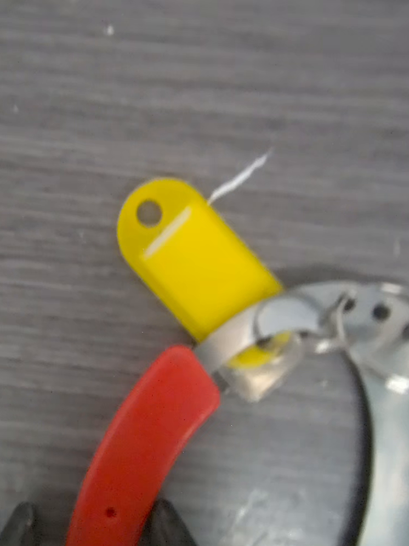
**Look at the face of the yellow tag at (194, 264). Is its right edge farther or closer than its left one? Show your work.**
Normal (right, down, forward): (0.19, -0.05, -0.98)
Result: farther

